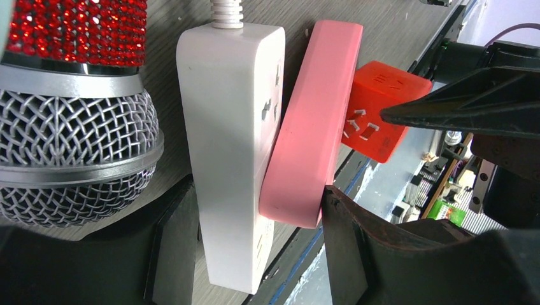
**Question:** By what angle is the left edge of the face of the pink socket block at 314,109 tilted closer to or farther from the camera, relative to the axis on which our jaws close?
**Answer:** Farther from the camera by 5°.

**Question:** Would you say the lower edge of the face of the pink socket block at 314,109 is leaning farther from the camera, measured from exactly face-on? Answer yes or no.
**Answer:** No.

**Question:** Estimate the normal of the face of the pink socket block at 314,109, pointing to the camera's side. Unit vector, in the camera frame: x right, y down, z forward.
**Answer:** (-0.07, -0.43, -0.90)

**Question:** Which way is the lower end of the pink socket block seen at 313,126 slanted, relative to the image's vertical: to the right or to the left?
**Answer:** To the left.

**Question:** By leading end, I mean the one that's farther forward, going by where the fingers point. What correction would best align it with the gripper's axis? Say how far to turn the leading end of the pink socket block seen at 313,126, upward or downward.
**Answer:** Turn it downward by 16°.

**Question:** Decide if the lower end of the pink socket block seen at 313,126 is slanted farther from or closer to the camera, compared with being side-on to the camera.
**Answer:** Closer to the camera.

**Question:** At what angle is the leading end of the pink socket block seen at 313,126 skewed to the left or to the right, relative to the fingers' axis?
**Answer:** To the right by 19°.

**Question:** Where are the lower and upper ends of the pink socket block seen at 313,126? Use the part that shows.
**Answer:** 285,223 and 344,21

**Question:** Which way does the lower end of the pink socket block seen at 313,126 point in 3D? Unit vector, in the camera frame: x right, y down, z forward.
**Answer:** (-0.30, 0.87, -0.39)

